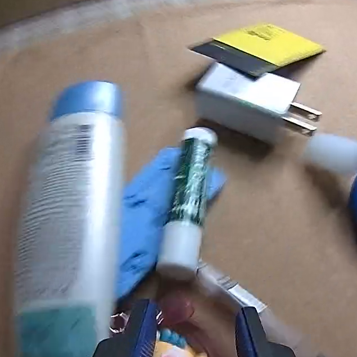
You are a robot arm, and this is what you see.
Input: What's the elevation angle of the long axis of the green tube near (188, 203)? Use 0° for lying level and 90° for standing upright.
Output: 1°
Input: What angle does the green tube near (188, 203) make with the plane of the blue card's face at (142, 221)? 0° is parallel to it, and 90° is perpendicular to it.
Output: 5°
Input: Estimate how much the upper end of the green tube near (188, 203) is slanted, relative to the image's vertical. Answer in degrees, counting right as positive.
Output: 10
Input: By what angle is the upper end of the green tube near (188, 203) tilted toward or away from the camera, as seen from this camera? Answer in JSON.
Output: {"direction": "away", "degrees": 29}
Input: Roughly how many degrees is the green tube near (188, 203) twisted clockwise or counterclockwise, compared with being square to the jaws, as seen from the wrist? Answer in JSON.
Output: {"direction": "clockwise", "degrees": 11}
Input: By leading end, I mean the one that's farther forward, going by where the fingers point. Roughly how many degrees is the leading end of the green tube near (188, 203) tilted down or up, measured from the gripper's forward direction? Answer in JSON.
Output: {"direction": "up", "degrees": 50}
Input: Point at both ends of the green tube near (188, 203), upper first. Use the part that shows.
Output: (201, 127) and (175, 279)
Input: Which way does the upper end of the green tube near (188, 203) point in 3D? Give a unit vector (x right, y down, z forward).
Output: (0.17, -0.84, 0.52)
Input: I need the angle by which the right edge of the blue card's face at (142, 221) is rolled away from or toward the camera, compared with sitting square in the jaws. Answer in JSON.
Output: {"direction": "toward", "degrees": 1}
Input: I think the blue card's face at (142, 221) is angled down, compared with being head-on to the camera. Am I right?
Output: no
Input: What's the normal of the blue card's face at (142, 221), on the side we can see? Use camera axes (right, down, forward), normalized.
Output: (-0.05, -0.60, -0.80)
